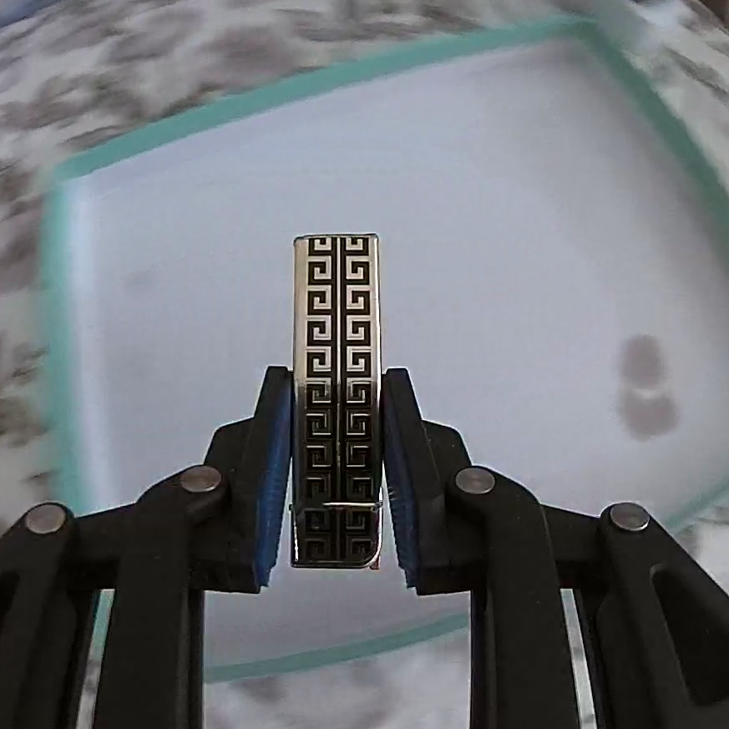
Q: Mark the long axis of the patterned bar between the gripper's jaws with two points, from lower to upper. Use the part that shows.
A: column 337, row 567 and column 334, row 235
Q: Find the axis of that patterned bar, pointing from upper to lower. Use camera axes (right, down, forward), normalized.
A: x=0.02, y=0.99, z=-0.12
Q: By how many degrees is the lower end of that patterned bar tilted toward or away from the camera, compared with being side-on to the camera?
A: 3° toward the camera
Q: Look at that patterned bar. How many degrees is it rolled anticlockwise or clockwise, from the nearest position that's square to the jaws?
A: 1° anticlockwise
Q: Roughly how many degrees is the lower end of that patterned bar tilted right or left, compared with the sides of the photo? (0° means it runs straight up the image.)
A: 1° right
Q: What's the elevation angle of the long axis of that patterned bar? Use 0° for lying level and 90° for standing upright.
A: 9°
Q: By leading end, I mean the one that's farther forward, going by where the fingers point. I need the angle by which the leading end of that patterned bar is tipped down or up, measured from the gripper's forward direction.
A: 55° up
